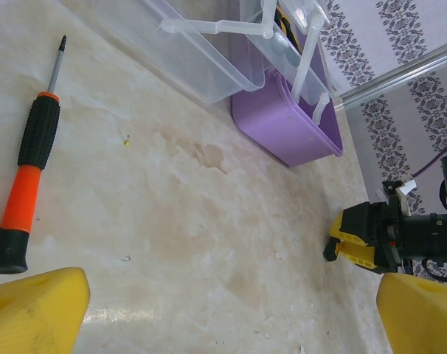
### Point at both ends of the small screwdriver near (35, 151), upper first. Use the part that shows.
(64, 35) and (5, 273)

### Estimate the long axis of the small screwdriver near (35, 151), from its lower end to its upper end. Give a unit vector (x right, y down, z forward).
[-0.10, -0.88, 0.47]

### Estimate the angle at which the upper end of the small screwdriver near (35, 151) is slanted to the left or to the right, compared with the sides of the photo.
14 deg to the right

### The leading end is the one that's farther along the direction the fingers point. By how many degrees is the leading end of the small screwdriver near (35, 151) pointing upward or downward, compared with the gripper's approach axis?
37 deg upward

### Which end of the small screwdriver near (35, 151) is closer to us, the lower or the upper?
The lower end

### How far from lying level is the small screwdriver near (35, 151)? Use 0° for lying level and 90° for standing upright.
4 deg

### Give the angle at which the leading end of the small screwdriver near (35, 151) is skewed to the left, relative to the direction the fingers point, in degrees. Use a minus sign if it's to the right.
8

